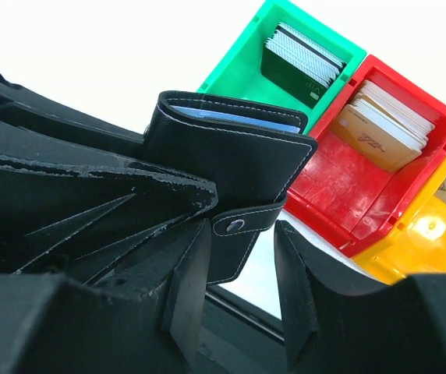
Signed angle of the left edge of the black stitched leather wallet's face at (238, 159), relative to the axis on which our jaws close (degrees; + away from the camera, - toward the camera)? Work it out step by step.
Normal (right, down, forward): [0.31, 0.68, -0.66]
Line between the fingertips: [1.00, 0.01, -0.08]
Result: -21
